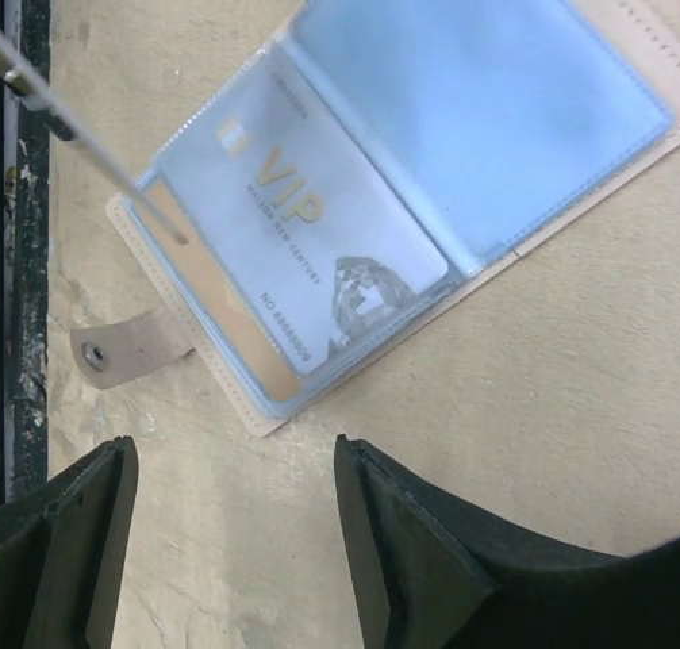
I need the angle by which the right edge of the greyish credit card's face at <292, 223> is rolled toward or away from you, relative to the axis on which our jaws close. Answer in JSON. {"direction": "toward", "degrees": 24}
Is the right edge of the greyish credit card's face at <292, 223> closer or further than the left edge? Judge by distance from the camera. Closer
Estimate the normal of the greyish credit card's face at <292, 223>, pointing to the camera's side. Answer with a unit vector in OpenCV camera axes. [-0.24, 0.02, -0.97]
